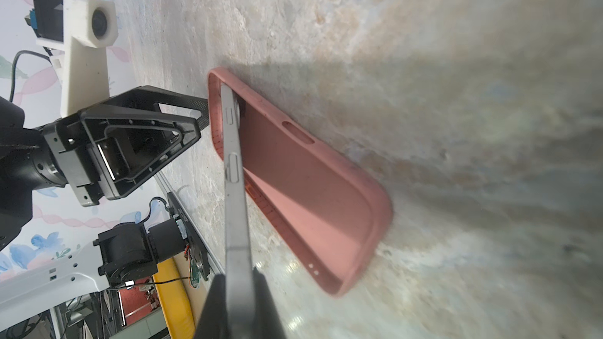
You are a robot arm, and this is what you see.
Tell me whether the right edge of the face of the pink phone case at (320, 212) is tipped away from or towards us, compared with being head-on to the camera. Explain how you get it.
Normal (right, down, forward): [-0.72, 0.36, -0.59]
Result: Towards us.
